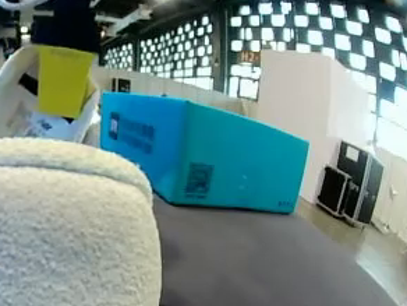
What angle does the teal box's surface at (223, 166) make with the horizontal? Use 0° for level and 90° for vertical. 89 degrees
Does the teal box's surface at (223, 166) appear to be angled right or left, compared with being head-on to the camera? Right
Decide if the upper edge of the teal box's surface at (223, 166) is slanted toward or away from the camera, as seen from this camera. Toward
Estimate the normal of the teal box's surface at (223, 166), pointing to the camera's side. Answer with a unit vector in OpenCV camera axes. (0.57, 0.23, -0.79)
